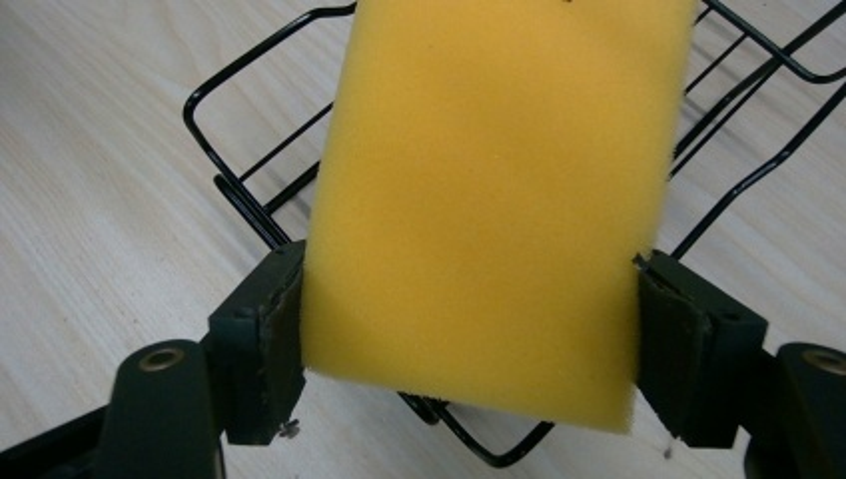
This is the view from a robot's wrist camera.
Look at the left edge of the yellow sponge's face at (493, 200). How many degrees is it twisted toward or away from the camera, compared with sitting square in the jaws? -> 0 deg
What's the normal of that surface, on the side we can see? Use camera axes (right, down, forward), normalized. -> x=0.00, y=-0.02, z=-1.00
